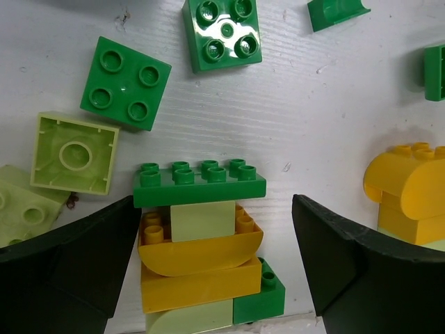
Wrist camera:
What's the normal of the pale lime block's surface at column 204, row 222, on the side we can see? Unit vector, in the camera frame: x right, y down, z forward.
x=0.25, y=0.28, z=-0.93
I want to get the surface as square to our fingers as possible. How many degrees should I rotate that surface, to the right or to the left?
Turn it left by 18°
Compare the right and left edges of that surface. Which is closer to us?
Left
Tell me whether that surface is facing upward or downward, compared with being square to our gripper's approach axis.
Up
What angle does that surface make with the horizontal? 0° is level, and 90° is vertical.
3°
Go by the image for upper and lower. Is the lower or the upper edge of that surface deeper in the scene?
Lower
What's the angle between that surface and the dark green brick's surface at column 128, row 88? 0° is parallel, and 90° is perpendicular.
4°
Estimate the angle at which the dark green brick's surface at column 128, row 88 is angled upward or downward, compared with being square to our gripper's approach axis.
Up by 37°
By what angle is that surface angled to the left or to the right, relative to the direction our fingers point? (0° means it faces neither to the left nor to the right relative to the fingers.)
Right by 20°
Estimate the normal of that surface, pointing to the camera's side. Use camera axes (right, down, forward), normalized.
x=0.27, y=0.21, z=-0.94
